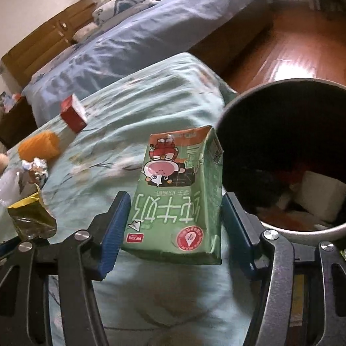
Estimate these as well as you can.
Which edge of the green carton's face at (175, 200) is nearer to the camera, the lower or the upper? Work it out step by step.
Normal (right, down, forward): (-0.36, -0.52, -0.78)
Result: lower
